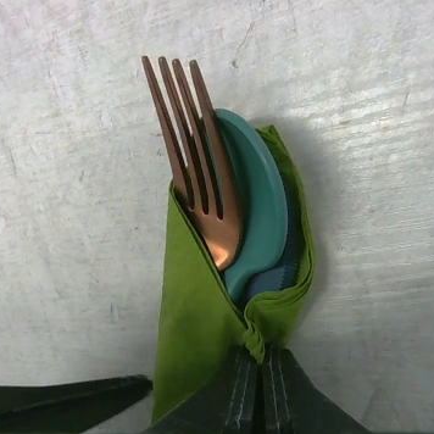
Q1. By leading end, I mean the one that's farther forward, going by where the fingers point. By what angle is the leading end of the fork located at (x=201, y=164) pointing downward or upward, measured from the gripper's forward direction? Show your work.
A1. Ends: upper (x=165, y=50); lower (x=232, y=266)
Axis, lower to upper (right, down, forward): x=-0.29, y=-0.95, z=0.07
Fingers: x=0.07, y=-0.66, z=0.75
Result: 46 degrees up.

